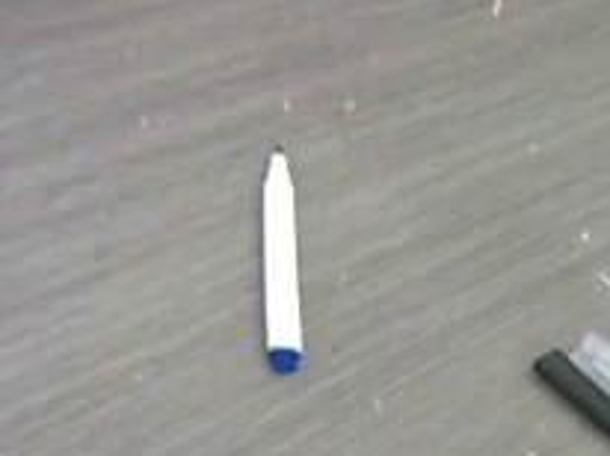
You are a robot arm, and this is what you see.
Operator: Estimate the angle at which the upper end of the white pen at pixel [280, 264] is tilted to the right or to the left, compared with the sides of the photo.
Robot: 1 deg to the left.
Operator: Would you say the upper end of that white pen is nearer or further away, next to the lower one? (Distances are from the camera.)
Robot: Further away.
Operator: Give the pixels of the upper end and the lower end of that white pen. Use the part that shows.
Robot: [278, 149] and [283, 374]
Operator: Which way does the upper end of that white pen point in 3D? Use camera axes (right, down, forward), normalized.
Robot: [0.03, -0.78, 0.63]
